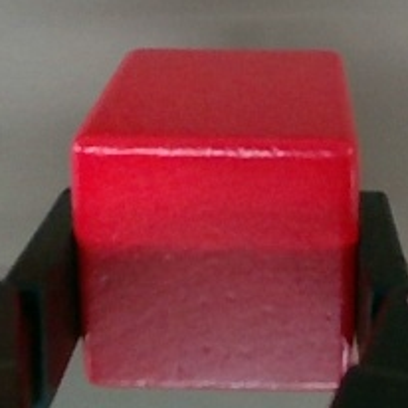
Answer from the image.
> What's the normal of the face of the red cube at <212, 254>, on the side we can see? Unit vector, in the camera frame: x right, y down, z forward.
x=-0.09, y=0.49, z=-0.87
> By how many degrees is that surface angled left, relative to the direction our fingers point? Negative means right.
1
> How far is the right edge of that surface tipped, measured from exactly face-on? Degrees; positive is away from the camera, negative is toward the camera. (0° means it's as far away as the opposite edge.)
-6
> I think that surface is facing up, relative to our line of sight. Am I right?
no
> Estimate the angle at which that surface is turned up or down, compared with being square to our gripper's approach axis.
down by 5 deg
